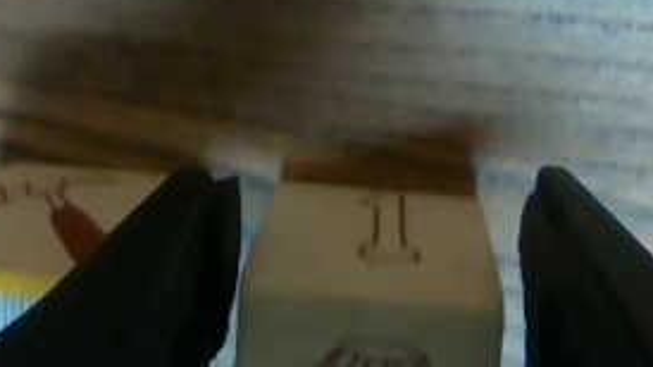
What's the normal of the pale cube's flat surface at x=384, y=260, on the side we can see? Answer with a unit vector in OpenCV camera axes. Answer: [0.06, -0.90, -0.43]
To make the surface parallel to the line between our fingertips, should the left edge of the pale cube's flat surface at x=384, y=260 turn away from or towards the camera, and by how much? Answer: turn it 4° away from the camera
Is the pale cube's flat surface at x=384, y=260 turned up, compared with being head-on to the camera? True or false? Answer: true
